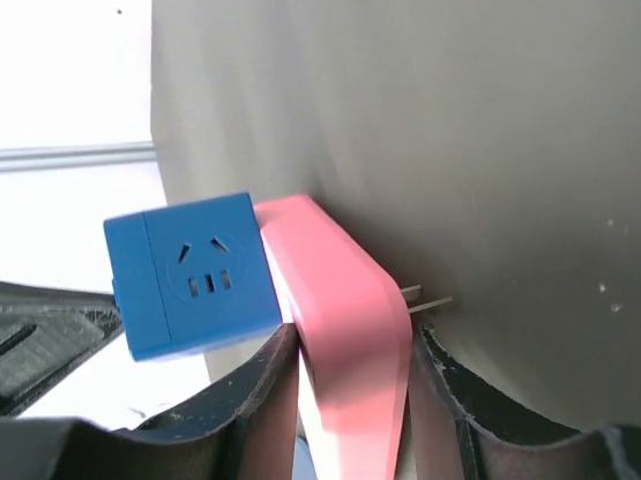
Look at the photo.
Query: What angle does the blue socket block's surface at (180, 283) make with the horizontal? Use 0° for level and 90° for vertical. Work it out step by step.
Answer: Normal (right, down, forward): x=0.11, y=-0.34, z=-0.94
Up: x=-0.91, y=0.15, z=-0.39
Result: 77°.
